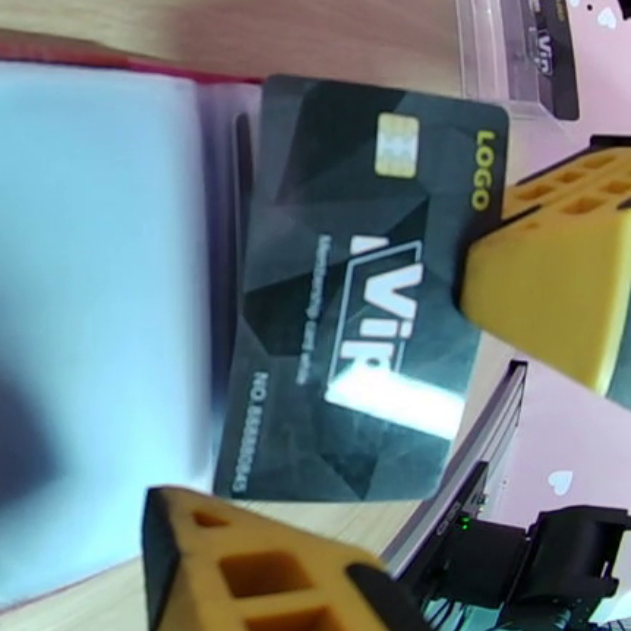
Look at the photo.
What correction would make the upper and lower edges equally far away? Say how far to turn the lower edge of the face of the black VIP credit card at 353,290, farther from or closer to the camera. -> Turn it 14 degrees closer to the camera
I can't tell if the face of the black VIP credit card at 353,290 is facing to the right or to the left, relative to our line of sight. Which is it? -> Right
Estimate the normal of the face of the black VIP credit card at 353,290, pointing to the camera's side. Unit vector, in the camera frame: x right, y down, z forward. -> (0.13, 0.28, -0.95)
